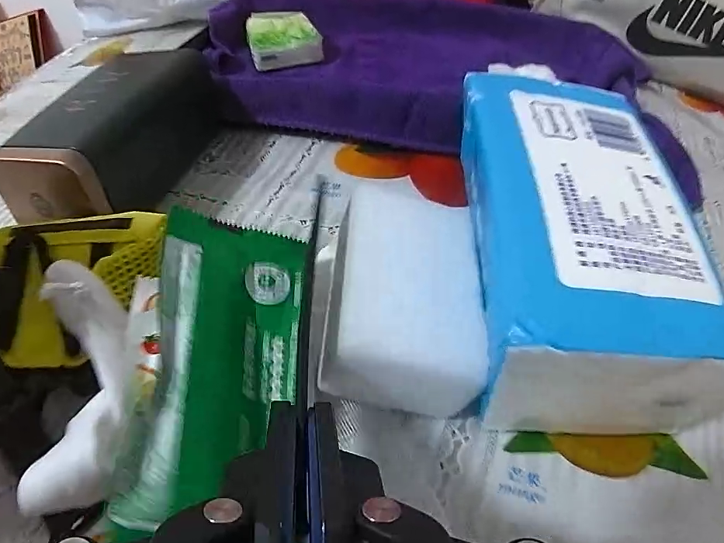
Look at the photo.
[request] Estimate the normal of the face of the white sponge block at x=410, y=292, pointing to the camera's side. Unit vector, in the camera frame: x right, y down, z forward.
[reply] x=0.05, y=-0.58, z=-0.81
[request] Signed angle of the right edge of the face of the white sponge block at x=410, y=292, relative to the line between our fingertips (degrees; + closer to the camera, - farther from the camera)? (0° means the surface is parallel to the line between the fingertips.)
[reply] 3
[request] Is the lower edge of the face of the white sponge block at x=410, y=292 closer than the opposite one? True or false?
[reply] True.
